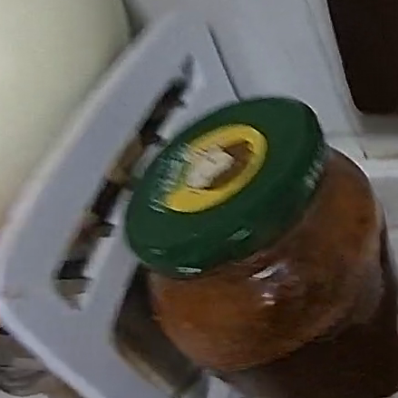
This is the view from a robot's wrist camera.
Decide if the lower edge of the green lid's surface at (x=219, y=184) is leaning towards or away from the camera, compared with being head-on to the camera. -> towards the camera
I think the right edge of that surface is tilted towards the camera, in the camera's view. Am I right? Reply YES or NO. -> YES
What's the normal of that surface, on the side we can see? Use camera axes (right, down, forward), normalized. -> (-0.47, -0.68, -0.57)
